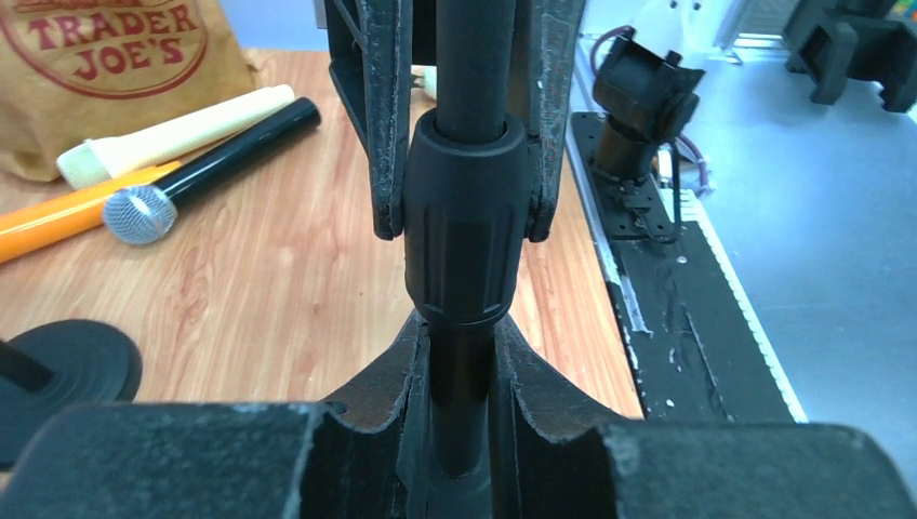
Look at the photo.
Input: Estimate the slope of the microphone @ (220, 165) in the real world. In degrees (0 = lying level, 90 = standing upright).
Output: 3°
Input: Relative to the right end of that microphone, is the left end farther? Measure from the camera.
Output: no
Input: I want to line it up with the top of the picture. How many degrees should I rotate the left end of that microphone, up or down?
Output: turn it up by 32°
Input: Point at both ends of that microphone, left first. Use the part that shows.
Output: (112, 233) and (315, 106)
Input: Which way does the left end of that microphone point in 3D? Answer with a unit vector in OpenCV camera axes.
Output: (-0.51, 0.62, -0.59)
